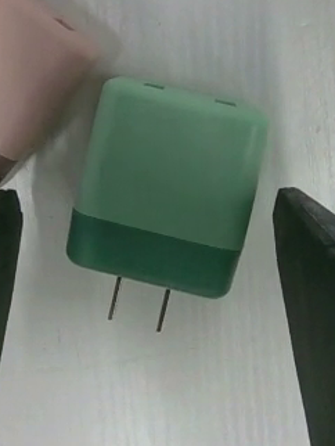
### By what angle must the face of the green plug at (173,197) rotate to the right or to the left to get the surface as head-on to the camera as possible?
Turn it 2 deg right.

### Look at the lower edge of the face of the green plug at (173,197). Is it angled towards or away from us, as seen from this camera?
Away.

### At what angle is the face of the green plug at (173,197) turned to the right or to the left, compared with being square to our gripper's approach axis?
5 deg left.

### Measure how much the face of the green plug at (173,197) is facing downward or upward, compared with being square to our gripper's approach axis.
44 deg up.

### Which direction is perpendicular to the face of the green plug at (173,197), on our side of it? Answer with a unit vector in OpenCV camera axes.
[-0.04, 0.27, -0.96]

